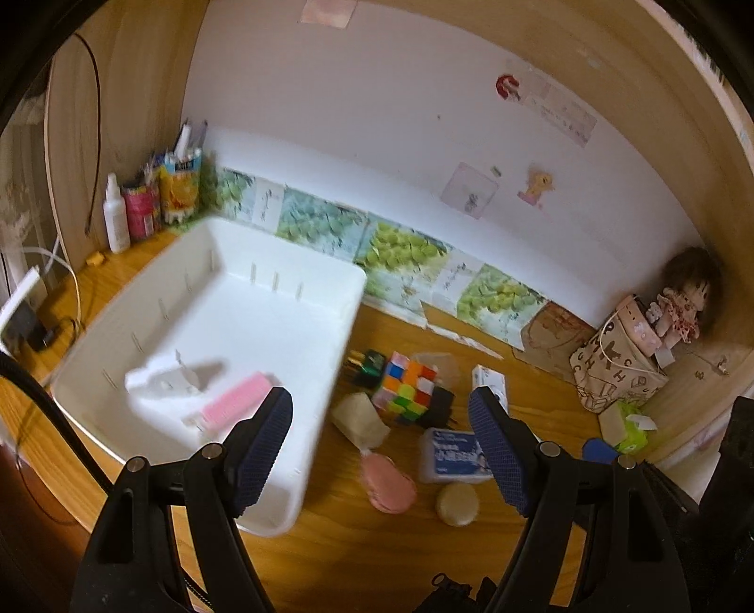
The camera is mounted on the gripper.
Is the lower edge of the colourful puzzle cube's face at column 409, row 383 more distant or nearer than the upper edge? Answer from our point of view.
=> nearer
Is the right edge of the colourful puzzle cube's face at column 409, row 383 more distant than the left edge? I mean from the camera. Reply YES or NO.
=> YES
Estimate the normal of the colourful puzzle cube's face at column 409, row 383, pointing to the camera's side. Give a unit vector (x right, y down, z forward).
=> [0.34, -0.68, -0.65]
